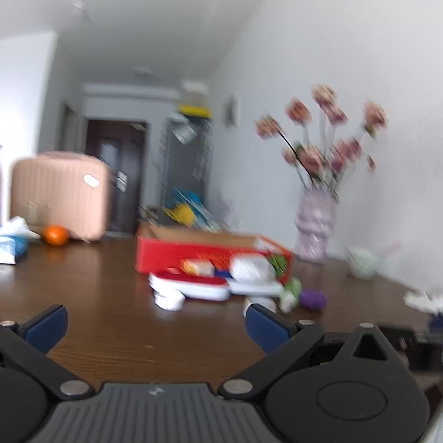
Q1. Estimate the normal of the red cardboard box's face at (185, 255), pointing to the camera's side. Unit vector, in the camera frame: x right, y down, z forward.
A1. [0.21, 0.17, -0.96]

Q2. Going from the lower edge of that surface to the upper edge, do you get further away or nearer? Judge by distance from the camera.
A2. Nearer

